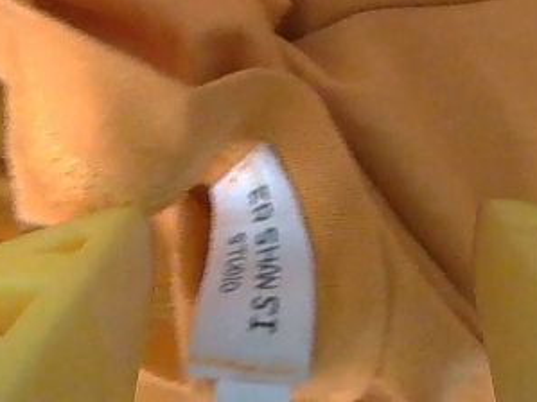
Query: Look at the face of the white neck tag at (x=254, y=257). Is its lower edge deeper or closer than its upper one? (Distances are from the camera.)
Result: Deeper.
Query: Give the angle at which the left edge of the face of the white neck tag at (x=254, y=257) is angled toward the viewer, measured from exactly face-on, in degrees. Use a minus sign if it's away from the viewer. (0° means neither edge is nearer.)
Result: 0
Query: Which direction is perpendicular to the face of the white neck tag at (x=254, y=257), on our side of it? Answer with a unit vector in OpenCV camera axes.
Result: x=0.02, y=0.12, z=-0.99
